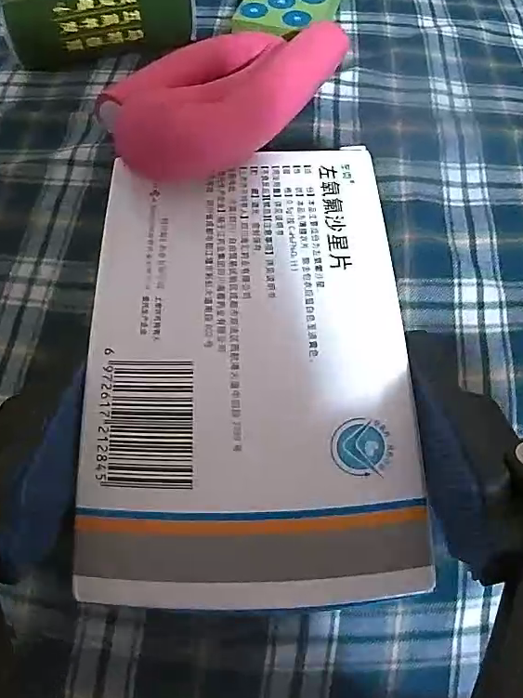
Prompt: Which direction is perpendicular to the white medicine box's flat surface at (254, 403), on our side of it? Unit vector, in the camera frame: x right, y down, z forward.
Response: x=-0.01, y=-0.39, z=-0.92

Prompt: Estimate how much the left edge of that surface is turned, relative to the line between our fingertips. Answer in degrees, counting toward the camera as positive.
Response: -2

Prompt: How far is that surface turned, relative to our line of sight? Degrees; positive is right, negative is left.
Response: -2

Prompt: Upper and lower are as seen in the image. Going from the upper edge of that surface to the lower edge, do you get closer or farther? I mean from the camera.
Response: closer

